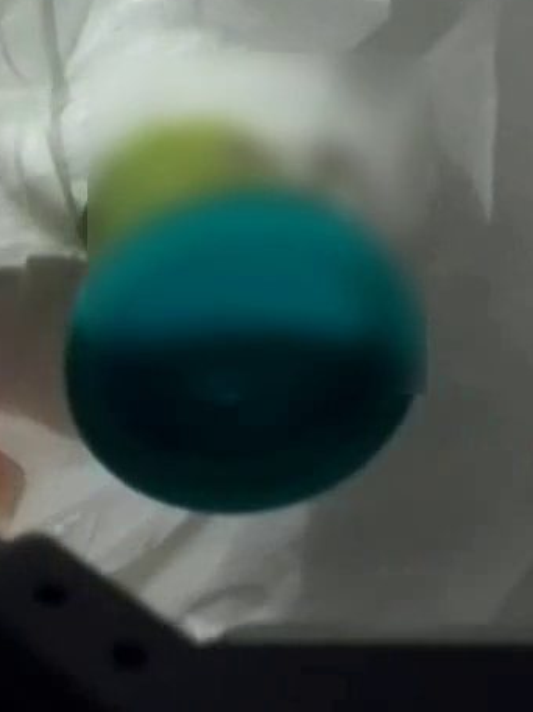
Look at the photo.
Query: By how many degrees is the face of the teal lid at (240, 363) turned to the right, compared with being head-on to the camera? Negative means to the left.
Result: 7
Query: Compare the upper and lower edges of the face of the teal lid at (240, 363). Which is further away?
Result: the lower edge
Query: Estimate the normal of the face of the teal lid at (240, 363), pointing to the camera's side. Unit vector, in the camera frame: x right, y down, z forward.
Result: [0.13, 0.47, -0.87]
